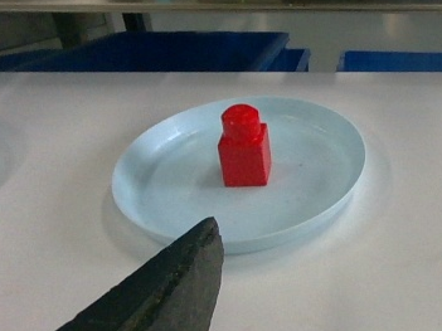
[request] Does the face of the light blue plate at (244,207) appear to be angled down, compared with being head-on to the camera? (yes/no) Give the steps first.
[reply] Normal (right, down, forward): x=-0.14, y=-0.78, z=-0.60
Result: No
